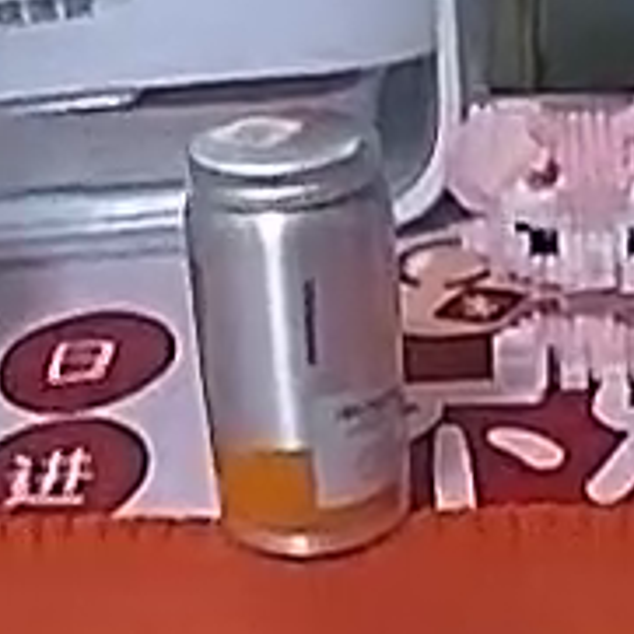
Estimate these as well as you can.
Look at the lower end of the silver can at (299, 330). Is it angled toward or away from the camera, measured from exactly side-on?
away from the camera
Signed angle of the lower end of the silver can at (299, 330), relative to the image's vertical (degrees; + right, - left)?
7
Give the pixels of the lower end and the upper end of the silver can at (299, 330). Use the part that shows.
(327, 554) and (270, 108)
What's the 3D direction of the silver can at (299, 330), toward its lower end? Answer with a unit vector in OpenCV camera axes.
[0.11, 0.92, 0.38]
